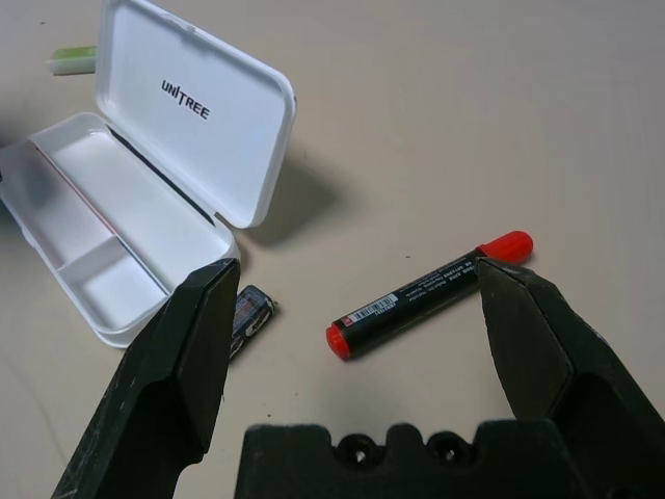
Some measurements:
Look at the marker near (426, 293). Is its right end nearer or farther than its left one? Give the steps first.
Ends: right (527, 233); left (331, 349)
Axis, left to right (right, down, forward): (0.86, -0.45, 0.25)
Result: Farther
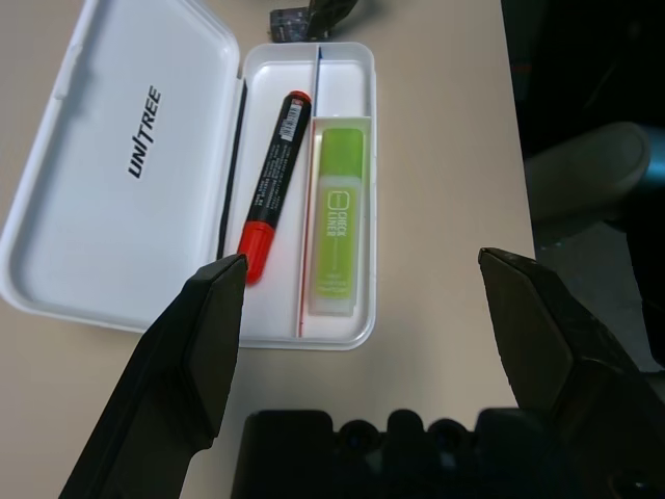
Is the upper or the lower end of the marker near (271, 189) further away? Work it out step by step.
Ends: upper (299, 91); lower (244, 282)
Axis, lower to upper (right, down, forward): (0.20, -0.92, 0.35)
Result: Upper
